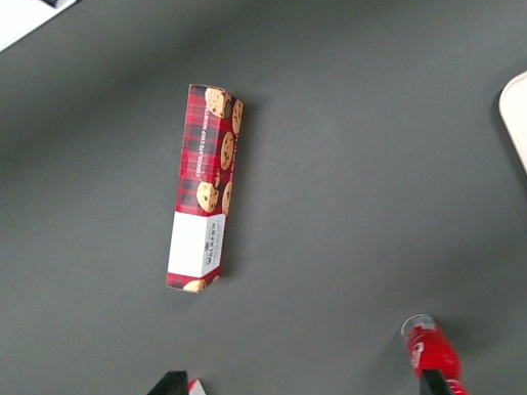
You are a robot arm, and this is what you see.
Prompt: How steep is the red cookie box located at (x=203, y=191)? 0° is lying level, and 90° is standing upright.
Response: 3°

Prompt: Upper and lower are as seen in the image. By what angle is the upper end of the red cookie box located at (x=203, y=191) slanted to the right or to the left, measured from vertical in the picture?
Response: 8° right

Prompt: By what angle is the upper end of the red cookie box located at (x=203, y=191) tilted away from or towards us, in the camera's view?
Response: 1° towards

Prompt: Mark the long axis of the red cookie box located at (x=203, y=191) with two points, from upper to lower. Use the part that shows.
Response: (x=218, y=88) and (x=190, y=291)

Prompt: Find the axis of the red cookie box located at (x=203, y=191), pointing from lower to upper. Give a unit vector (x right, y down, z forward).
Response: x=0.16, y=-0.99, z=-0.01

